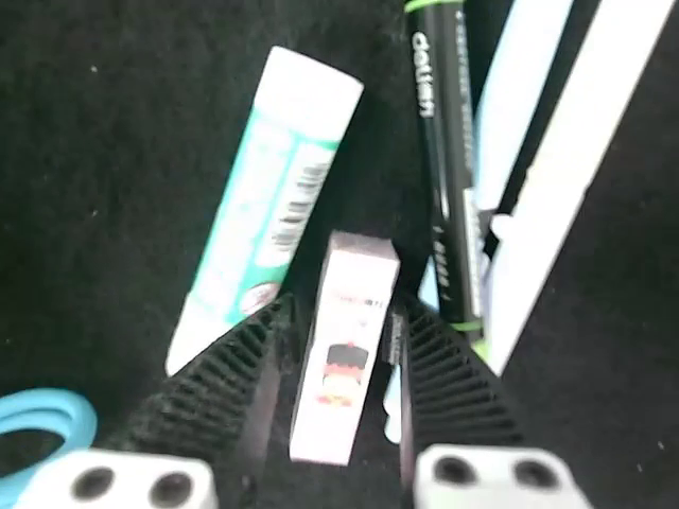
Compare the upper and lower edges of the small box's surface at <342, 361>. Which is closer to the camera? upper
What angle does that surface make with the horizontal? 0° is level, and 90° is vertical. 4 deg
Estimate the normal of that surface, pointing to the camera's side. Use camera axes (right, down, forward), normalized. x=0.01, y=0.39, z=-0.92
